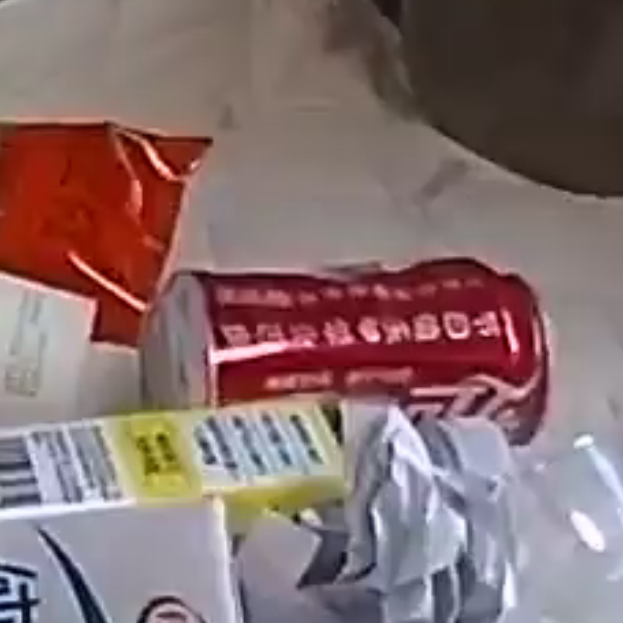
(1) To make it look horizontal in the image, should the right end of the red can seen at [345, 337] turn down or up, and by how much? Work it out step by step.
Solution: Ends: right [549, 335]; left [141, 338]
Result: 0°
